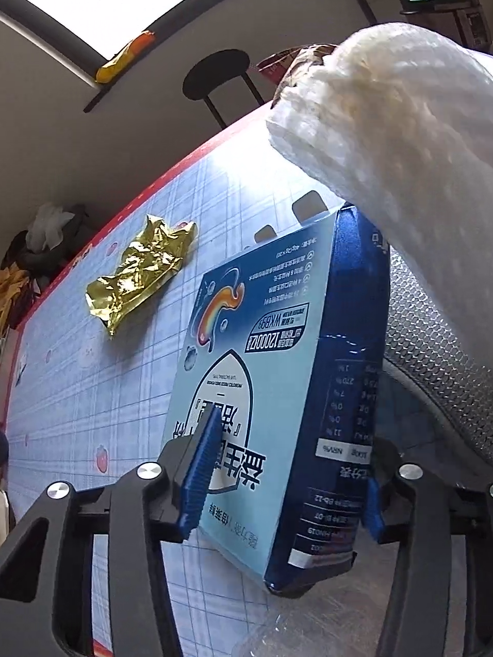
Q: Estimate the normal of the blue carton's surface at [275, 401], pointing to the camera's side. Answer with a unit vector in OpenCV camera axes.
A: [-0.79, -0.34, -0.51]
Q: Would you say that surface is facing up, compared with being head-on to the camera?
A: yes
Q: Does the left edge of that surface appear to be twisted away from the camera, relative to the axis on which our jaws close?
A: yes
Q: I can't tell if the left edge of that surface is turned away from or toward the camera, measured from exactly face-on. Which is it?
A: away
